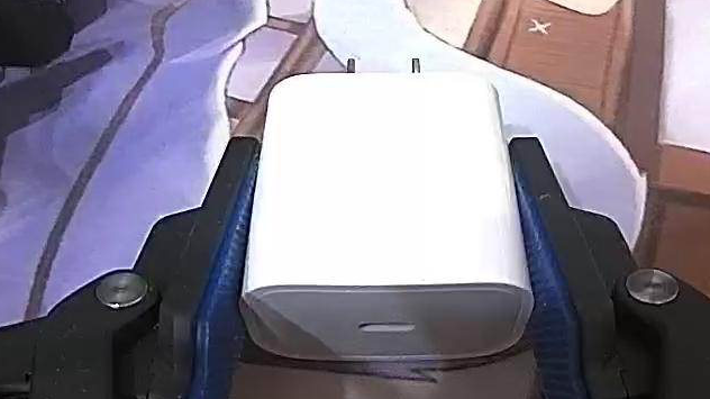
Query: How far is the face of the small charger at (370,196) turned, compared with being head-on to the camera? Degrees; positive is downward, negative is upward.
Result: -37
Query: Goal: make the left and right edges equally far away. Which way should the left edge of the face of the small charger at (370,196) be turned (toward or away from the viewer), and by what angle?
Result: turn it toward the viewer by 2°
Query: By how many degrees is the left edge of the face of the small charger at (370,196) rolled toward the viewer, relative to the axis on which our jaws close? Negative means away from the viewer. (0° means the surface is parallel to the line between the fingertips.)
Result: -1
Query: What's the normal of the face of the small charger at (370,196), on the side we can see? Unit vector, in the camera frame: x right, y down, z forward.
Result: x=-0.04, y=-0.60, z=-0.80
